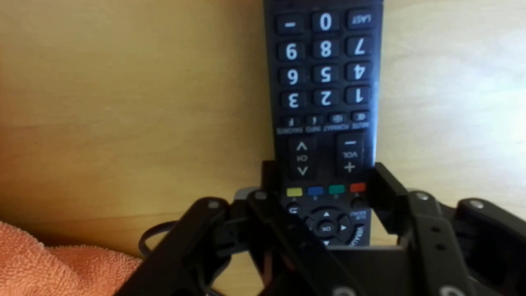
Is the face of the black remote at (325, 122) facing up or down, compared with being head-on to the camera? Down
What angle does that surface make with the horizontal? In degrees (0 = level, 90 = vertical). 1°
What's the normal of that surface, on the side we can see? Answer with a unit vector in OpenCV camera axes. (0.02, 0.35, -0.94)
